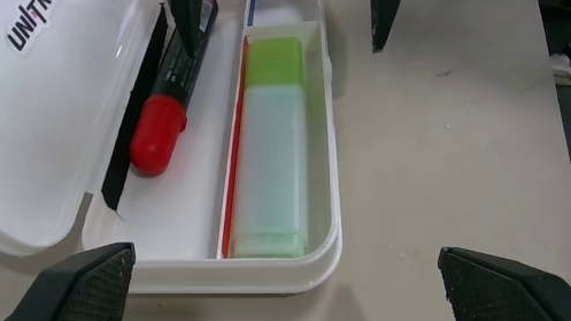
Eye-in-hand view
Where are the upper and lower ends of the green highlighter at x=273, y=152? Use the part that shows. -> x=277, y=37 and x=269, y=258
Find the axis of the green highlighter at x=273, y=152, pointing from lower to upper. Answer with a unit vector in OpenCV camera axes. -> (0.01, -0.73, 0.68)
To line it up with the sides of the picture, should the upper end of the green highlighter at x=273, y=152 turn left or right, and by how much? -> Turn it left by 2°
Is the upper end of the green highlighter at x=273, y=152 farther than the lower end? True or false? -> True
